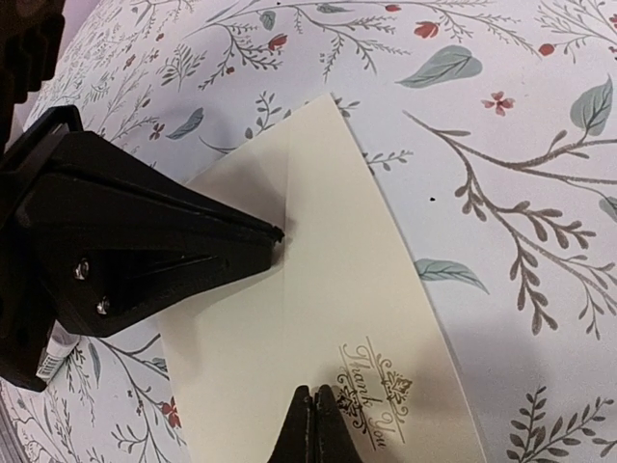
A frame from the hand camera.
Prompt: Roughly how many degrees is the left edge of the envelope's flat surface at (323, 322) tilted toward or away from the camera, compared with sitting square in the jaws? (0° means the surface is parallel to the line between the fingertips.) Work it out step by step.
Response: Normal (right, down, forward): [-0.41, -0.27, -0.87]
Line between the fingertips: [1.00, -0.02, -0.01]
Result: 23 degrees away from the camera.

